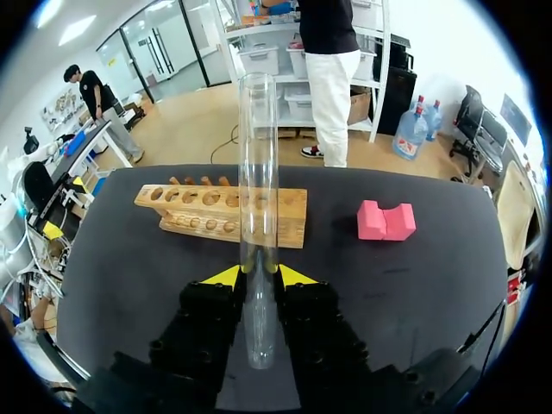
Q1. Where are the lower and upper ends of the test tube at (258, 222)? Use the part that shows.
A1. (262, 368) and (258, 73)

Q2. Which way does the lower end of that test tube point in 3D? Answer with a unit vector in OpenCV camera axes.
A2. [0.01, 1.00, -0.03]

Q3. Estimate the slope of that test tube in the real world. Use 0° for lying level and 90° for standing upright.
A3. 31°

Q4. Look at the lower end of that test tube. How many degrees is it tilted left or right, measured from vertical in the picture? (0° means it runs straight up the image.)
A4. 1° right

